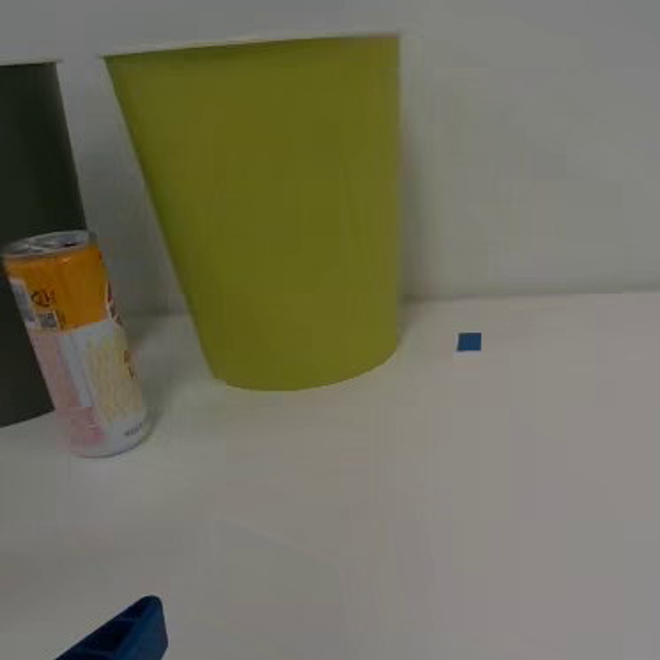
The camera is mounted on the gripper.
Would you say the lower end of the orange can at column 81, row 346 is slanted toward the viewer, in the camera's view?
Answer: nope
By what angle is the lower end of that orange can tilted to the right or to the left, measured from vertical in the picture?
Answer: to the right by 17°
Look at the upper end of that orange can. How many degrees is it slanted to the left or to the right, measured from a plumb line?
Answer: 0°
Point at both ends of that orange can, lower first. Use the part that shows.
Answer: column 114, row 453 and column 46, row 234
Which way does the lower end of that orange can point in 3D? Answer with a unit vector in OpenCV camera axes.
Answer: [0.11, 0.92, 0.38]
